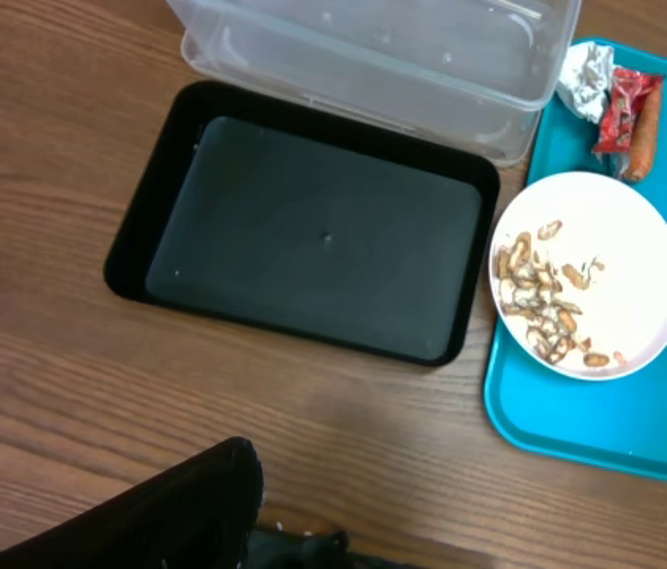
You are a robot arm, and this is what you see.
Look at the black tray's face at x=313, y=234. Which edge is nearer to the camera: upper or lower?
lower
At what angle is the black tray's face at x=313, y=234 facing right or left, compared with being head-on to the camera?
left by 10 deg
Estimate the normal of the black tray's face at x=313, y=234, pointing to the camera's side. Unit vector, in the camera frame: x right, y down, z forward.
x=-0.13, y=-0.22, z=-0.97
